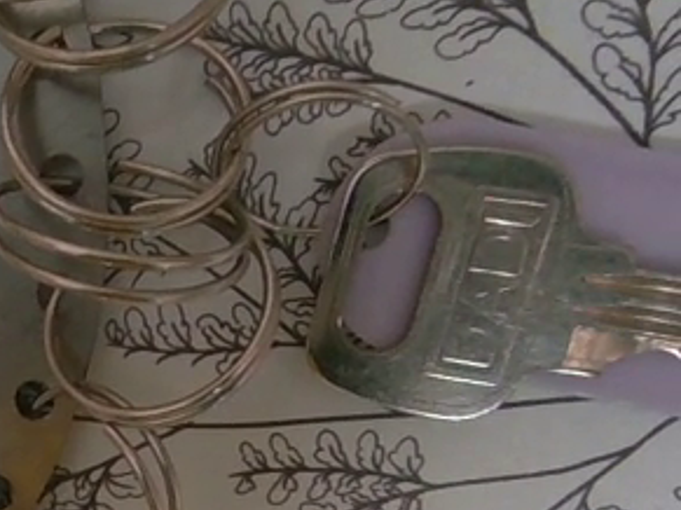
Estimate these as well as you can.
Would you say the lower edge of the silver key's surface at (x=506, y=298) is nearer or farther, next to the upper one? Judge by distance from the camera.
Farther.
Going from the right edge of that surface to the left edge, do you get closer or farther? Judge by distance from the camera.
Closer.
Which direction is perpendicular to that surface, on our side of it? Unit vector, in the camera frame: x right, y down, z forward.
(0.17, 0.11, -0.98)
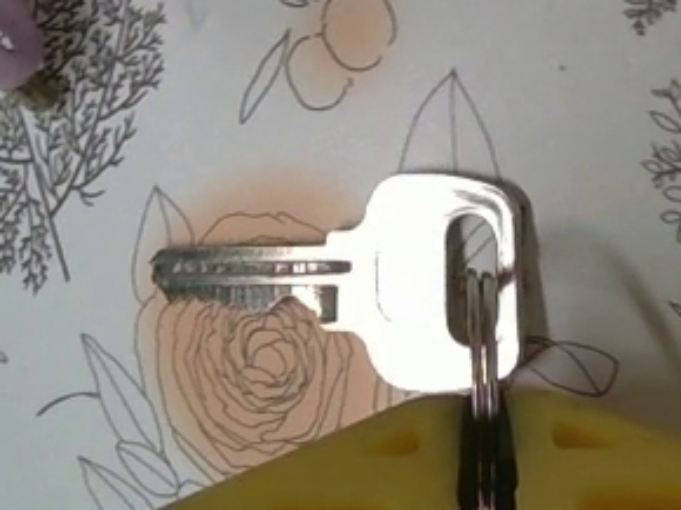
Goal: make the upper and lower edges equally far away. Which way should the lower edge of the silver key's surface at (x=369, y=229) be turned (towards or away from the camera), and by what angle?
Turn it towards the camera by 7°.
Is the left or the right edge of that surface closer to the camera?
The right edge.
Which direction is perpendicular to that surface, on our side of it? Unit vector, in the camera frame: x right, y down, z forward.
(-0.51, 0.12, -0.85)
